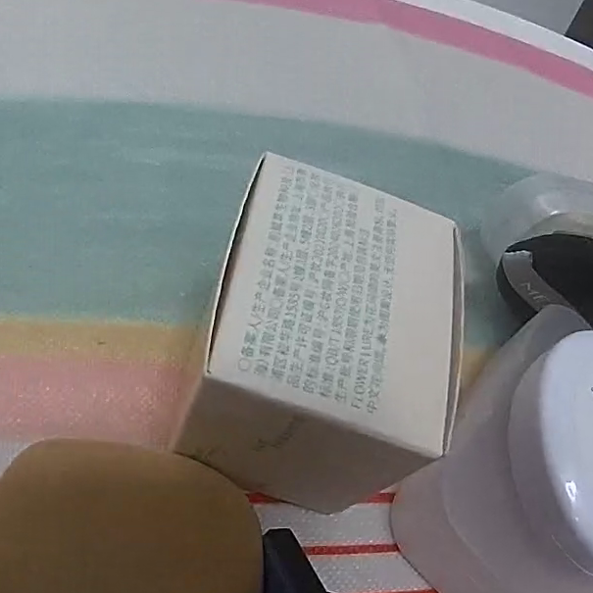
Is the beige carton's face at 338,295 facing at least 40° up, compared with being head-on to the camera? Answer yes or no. No.
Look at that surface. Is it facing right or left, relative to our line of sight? Right.
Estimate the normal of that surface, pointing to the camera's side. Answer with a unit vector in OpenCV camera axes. (0.27, -0.48, -0.83)
